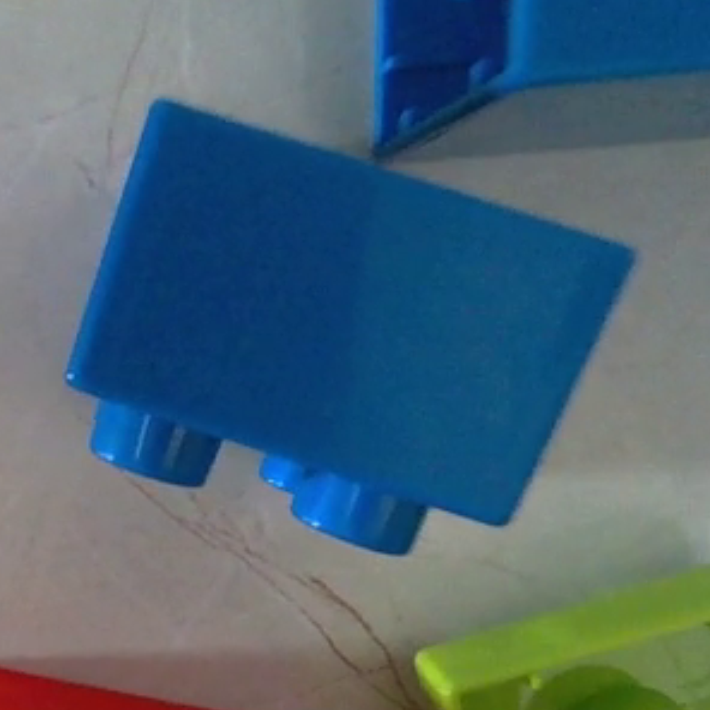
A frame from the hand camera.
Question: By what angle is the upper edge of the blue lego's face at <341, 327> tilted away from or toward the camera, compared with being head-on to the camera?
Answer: Toward the camera by 2°.

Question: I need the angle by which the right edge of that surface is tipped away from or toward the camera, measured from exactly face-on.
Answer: Away from the camera by 11°.

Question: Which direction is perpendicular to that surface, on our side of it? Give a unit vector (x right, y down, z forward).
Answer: x=0.21, y=0.06, z=-0.98

